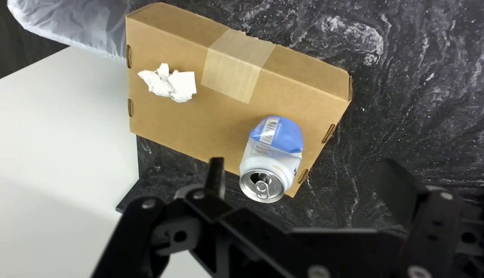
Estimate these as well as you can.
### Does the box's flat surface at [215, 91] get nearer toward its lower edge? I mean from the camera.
no

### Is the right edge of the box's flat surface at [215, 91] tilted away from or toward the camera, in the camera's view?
toward

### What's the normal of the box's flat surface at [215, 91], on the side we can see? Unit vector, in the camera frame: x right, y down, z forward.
(-0.29, 0.59, -0.75)

